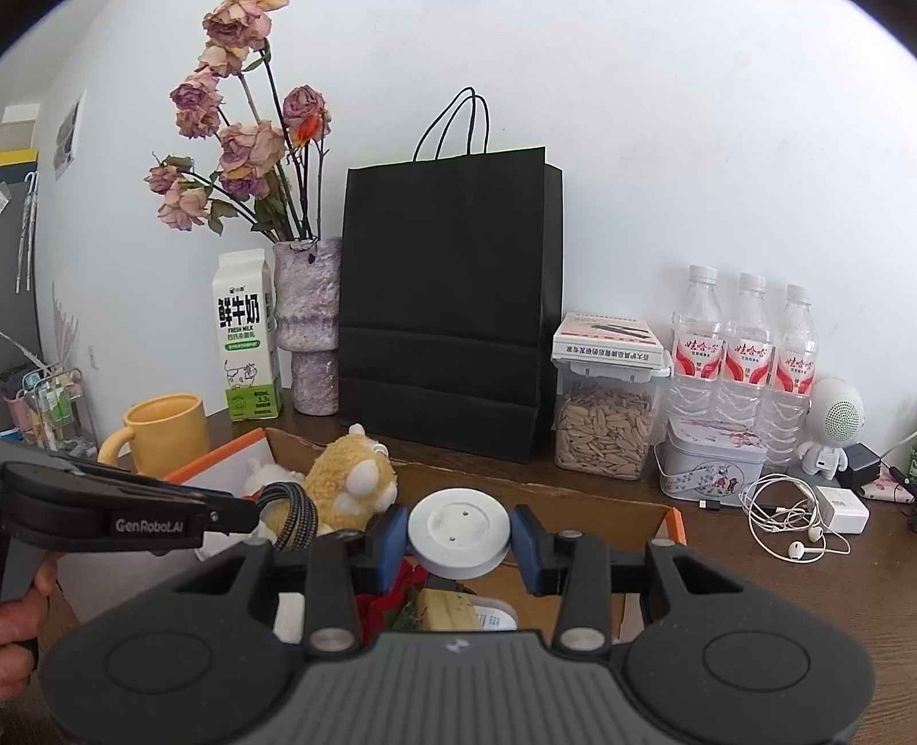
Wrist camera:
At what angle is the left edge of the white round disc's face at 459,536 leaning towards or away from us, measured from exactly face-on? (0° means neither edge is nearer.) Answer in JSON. {"direction": "away", "degrees": 3}
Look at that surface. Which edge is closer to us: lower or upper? Lower.
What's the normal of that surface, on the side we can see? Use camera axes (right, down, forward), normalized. x=-0.05, y=-0.87, z=-0.50
